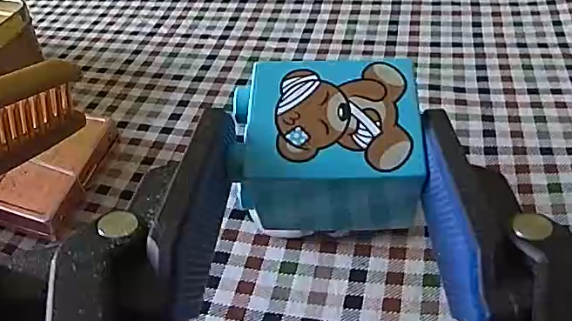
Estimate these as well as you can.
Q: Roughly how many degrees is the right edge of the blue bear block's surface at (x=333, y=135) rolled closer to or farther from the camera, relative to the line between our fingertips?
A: 4 degrees closer to the camera.
